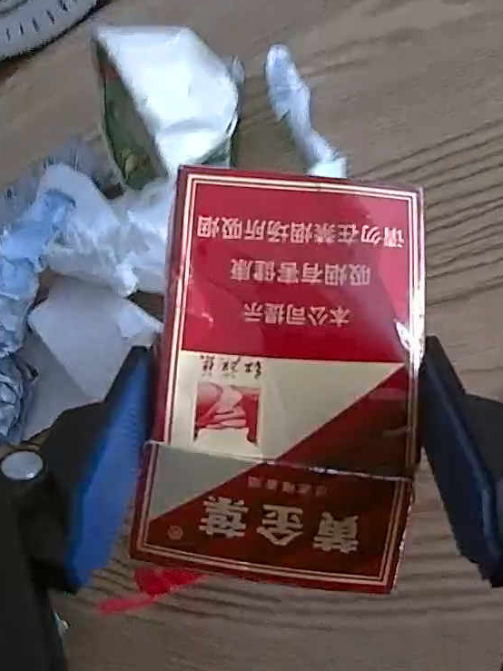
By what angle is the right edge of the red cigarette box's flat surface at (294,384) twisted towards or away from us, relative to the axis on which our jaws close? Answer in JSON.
{"direction": "towards", "degrees": 4}
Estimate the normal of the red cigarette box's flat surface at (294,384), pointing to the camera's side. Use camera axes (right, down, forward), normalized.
[-0.12, -0.06, -0.99]
